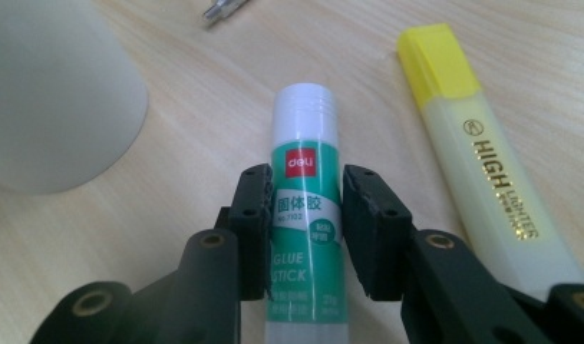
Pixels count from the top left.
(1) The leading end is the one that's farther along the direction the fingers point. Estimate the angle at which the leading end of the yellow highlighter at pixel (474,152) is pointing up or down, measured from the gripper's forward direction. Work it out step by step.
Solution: Ends: upper (416,24); lower (541,300)
Axis, lower to upper (right, down, forward): [-0.13, -0.89, 0.43]
Fingers: [-0.04, -0.31, 0.95]
Result: 46° up
